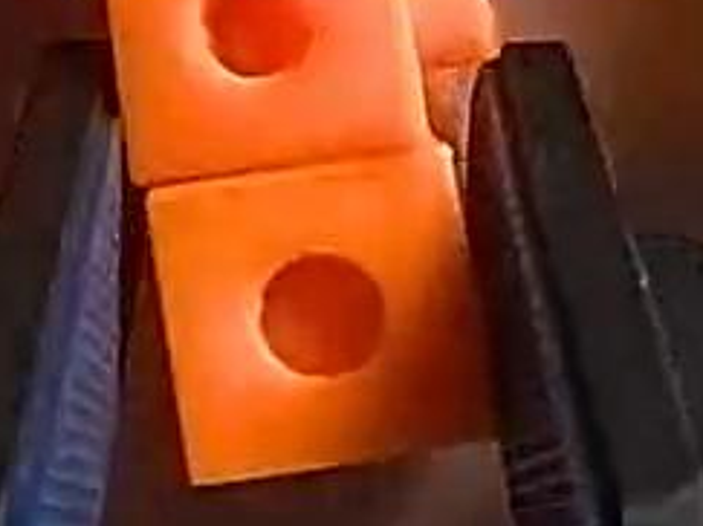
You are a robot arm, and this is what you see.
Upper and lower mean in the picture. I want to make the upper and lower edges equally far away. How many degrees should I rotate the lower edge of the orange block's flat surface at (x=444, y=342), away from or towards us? Turn it towards us by 4 degrees
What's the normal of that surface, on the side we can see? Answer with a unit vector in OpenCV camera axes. [0.08, 0.02, -1.00]
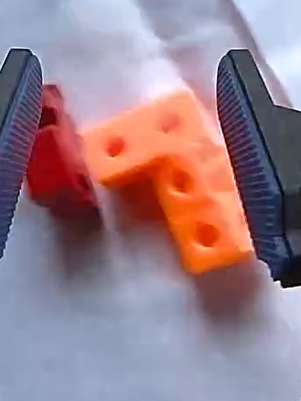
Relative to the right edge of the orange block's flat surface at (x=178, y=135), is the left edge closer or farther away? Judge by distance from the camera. Farther away
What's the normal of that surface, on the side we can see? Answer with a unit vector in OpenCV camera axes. [-0.25, -0.12, -0.96]
